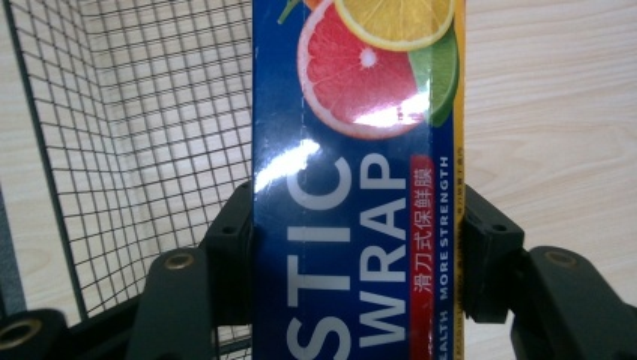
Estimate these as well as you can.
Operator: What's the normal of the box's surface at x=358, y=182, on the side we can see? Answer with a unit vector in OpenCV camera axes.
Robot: [-0.04, -0.01, -1.00]
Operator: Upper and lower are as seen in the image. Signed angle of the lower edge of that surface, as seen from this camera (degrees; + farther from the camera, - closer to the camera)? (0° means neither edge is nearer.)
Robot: 0
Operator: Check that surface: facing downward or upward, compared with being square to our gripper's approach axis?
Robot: Upward.
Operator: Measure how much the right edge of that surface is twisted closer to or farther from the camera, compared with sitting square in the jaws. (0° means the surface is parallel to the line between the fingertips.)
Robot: Closer to the camera by 2°.
